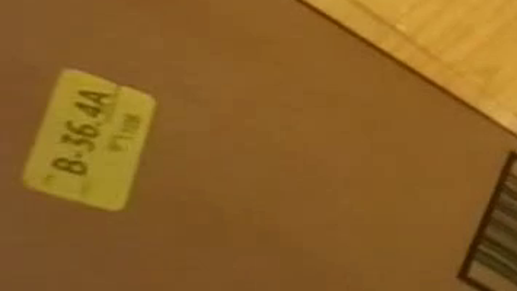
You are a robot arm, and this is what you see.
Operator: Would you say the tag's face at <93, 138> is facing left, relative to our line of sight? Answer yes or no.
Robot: no
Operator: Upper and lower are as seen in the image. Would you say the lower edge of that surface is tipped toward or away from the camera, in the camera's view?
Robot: toward the camera
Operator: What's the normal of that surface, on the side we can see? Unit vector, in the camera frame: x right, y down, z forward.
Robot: (0.38, -0.54, -0.75)
